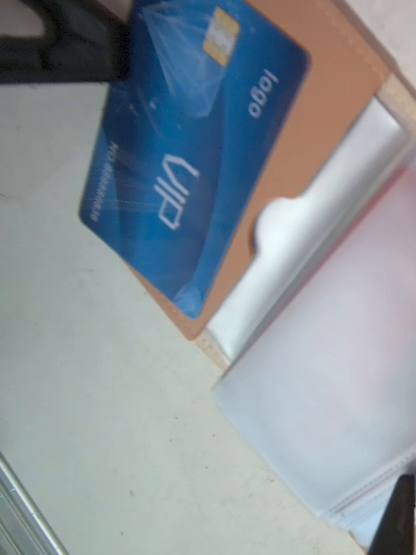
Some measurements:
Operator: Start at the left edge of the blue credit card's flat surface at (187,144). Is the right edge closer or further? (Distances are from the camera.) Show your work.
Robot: Normal (right, down, forward): (-0.72, 0.18, -0.67)
Result: closer
